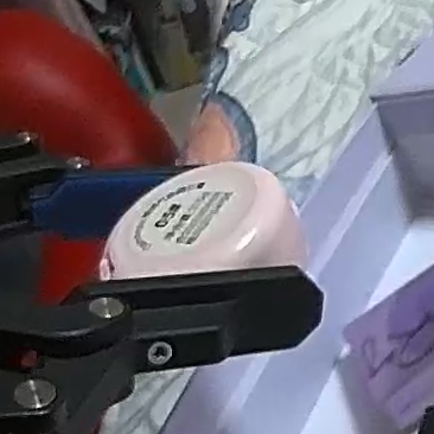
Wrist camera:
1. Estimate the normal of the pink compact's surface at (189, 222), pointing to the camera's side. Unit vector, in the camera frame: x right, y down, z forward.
(-0.35, -0.78, -0.52)
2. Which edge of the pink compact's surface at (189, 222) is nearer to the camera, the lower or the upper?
the lower edge
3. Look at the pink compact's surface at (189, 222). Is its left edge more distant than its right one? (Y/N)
Y
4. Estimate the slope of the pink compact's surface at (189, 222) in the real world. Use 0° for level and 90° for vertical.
10 degrees
